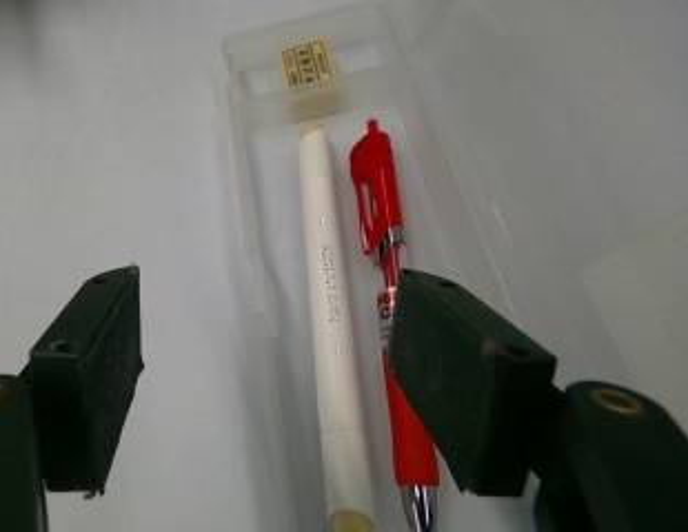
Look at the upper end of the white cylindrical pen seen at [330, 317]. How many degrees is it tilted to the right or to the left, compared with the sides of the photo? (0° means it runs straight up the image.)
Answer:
6 degrees left
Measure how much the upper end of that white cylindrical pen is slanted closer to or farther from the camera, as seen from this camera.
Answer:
25 degrees farther
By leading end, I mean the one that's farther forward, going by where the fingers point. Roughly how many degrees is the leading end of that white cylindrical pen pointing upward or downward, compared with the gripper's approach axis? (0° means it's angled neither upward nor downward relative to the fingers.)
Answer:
44 degrees up
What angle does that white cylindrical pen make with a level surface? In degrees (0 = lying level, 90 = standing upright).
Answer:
1 degree
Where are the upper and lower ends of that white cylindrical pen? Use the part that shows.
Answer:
[309, 124] and [353, 531]
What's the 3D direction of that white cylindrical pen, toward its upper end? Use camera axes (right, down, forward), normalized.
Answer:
[-0.11, -0.89, 0.45]
